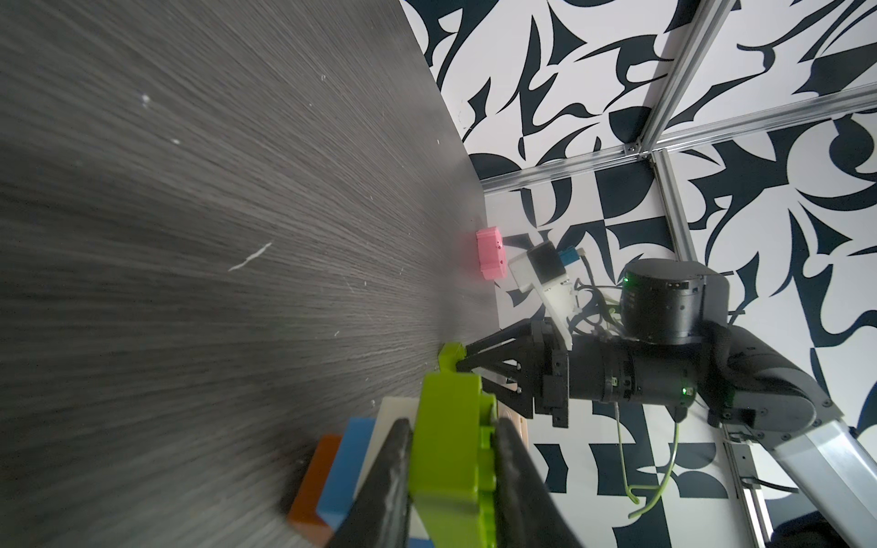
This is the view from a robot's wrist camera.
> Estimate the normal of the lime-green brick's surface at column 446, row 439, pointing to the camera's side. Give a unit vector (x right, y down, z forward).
(-0.13, -0.65, -0.75)
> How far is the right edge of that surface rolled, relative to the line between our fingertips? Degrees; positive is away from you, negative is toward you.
-6
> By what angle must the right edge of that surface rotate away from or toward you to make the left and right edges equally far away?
turn it away from me by 6°
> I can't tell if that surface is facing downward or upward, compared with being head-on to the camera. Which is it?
up
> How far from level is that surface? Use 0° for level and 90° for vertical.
78°
